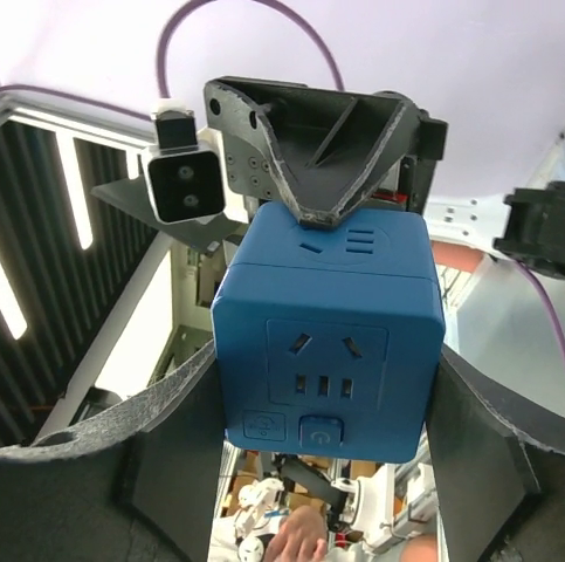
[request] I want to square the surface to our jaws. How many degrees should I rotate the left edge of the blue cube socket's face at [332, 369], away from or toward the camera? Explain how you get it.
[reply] Normal (right, down, forward): (-0.15, 0.53, -0.83)
Line between the fingertips: (0.99, -0.01, -0.11)
Result: Turn it toward the camera by 4°
